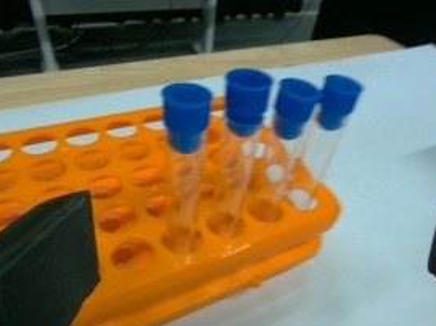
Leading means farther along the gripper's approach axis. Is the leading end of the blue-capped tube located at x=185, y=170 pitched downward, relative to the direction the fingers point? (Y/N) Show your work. Ends: lower x=180, y=254; upper x=189, y=85
Axis, upper to lower (right, down, forward): [-0.11, 0.73, 0.67]
Fingers: [0.04, -0.23, 0.97]
Result: Y
